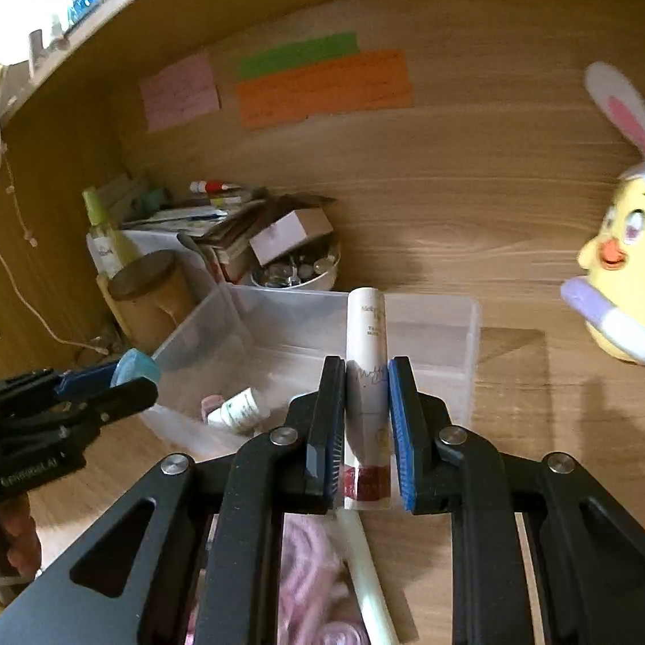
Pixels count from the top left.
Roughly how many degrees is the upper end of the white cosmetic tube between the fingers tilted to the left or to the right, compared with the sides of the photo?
0°

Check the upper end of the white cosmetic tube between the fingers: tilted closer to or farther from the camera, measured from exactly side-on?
Farther from the camera

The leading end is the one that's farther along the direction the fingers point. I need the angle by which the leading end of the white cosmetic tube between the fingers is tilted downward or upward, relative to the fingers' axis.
41° upward

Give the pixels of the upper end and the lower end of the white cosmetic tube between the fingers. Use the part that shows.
366,287 and 368,508

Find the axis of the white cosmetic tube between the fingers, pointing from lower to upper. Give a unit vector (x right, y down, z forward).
(0.06, -0.89, 0.46)

